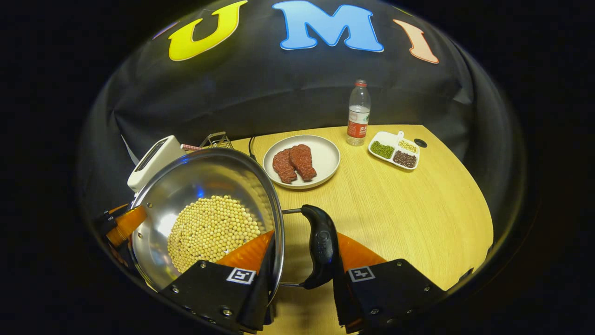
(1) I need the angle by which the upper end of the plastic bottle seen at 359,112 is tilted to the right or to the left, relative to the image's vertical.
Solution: 6° right
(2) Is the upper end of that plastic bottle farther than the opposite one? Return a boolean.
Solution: false
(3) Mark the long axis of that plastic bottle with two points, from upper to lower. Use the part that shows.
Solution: 361,79 and 354,145
